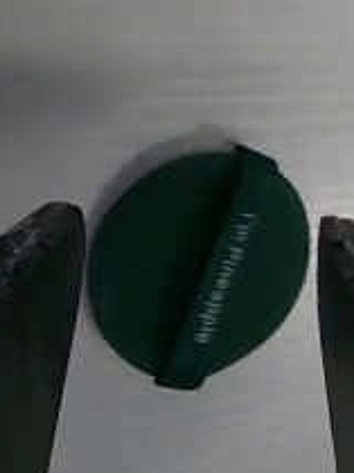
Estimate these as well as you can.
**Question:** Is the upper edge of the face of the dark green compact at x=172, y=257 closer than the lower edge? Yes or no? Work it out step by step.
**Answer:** Normal (right, down, forward): [0.28, 0.28, -0.92]
Result: yes

